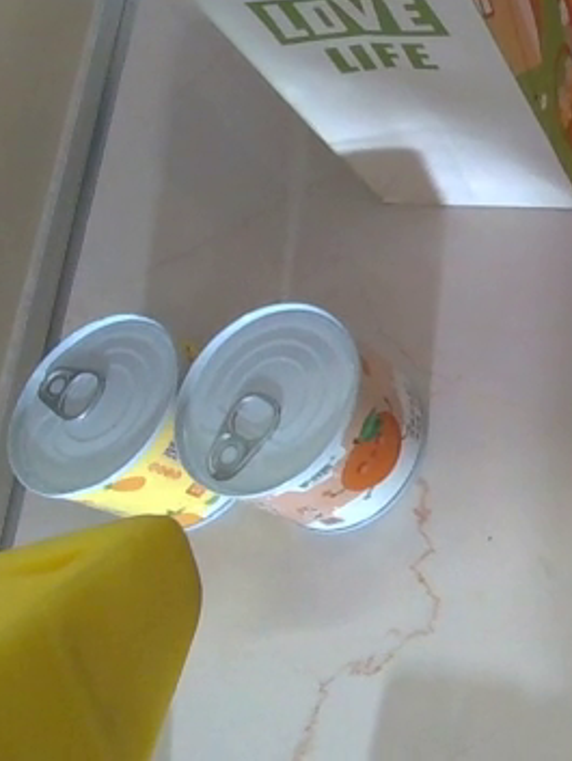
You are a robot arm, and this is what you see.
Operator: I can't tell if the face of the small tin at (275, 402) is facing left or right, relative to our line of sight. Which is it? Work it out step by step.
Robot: Normal (right, down, forward): x=-0.52, y=-0.35, z=-0.78
Result: Left
